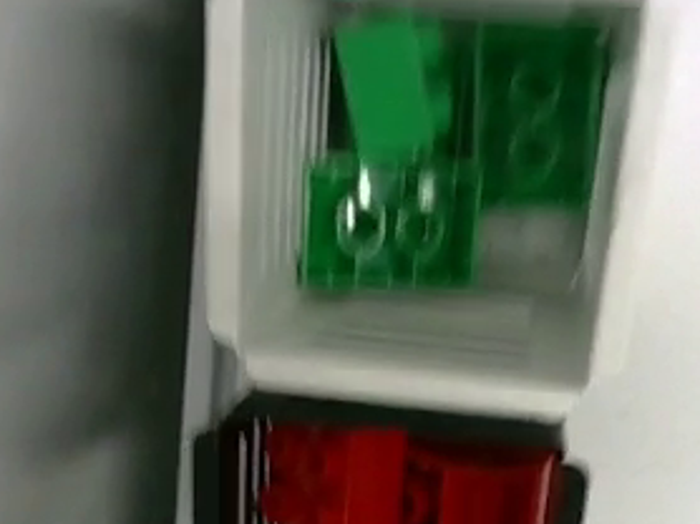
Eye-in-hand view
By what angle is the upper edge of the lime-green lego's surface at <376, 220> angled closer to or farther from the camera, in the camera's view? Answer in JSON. {"direction": "closer", "degrees": 11}
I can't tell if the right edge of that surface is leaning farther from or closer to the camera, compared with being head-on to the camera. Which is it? farther
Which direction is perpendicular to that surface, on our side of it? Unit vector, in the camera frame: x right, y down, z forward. (0.21, 0.22, -0.95)
